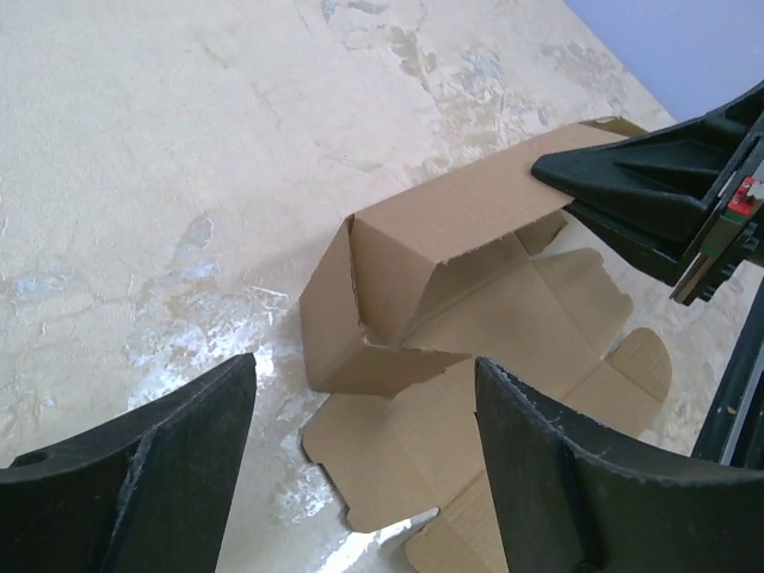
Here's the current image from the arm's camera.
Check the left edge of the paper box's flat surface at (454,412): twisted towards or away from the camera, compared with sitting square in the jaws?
Towards
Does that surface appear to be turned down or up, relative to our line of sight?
Up
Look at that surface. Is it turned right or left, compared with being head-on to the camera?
Right
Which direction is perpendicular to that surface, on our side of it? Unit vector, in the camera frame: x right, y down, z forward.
(0.35, -0.42, -0.84)
